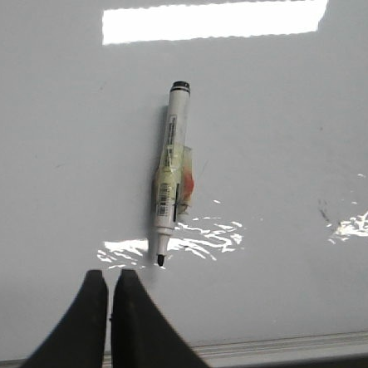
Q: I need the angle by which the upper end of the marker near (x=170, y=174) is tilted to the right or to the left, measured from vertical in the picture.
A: Right by 7 deg
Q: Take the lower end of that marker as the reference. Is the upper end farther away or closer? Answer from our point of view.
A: Farther away
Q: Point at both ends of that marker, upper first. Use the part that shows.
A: (x=181, y=81) and (x=160, y=265)
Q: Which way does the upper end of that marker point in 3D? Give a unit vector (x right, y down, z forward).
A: x=0.10, y=-0.96, z=0.25
